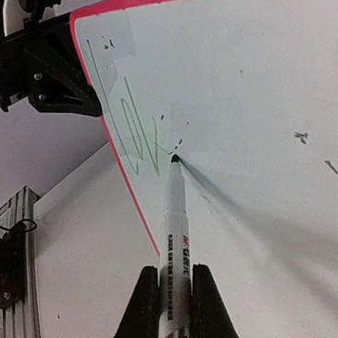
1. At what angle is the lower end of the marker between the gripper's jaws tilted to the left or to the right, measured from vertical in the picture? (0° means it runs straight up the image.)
0 degrees
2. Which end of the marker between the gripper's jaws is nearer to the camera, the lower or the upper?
Lower
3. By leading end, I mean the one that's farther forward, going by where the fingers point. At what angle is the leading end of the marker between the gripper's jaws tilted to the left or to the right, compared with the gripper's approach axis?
0 degrees
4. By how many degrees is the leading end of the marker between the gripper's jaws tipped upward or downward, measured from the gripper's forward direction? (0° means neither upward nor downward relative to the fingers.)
Up by 1 degree
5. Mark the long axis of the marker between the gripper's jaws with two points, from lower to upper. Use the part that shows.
(174, 337) and (176, 155)
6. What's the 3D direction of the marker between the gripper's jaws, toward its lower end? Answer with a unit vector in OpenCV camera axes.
[-0.02, 0.60, -0.80]
